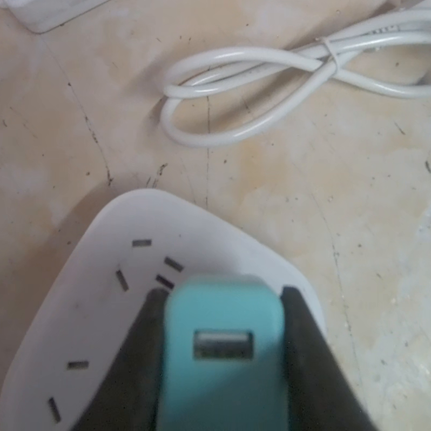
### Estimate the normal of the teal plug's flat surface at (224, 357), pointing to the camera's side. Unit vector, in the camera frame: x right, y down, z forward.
x=0.00, y=-0.01, z=-1.00

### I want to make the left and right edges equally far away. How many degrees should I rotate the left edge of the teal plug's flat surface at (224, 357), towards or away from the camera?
turn it 1° away from the camera

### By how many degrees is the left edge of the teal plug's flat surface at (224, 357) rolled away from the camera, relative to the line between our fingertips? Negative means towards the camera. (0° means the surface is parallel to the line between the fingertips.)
0

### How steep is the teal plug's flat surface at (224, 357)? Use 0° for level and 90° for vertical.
4°

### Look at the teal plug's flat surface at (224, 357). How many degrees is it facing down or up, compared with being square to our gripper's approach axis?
43° up

